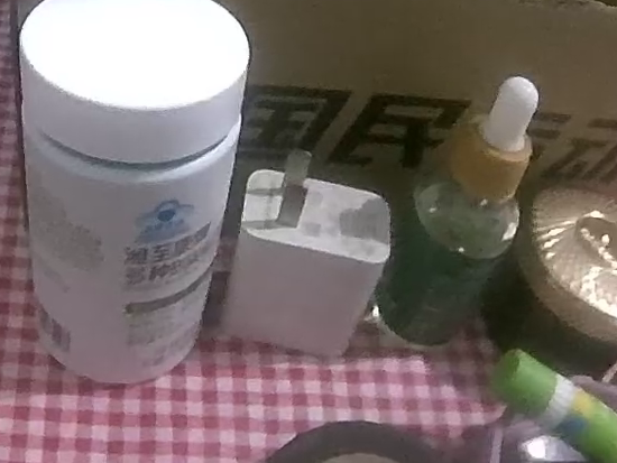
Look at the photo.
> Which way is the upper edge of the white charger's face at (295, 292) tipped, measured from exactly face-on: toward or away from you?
toward
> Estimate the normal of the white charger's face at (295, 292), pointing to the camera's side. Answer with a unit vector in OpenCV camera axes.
(-0.06, 0.70, -0.71)
